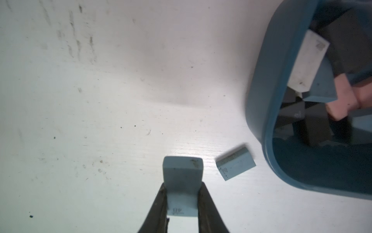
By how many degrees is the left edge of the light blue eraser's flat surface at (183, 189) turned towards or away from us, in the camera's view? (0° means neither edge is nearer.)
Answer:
0 deg
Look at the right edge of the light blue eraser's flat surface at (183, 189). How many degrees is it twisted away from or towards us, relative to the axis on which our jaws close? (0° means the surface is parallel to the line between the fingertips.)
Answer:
0 deg
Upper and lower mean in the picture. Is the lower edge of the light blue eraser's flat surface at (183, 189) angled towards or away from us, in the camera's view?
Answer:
Away from us
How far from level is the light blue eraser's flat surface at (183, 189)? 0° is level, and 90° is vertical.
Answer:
7 deg
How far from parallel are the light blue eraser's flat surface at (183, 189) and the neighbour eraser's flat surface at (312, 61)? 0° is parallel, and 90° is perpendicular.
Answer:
21 deg
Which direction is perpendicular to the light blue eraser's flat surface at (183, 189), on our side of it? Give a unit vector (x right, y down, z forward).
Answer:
(0.02, 0.42, -0.91)
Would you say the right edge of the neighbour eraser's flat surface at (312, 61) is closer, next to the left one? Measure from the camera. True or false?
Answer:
False
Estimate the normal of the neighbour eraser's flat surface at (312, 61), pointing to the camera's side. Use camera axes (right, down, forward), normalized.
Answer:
(0.20, 0.11, -0.97)
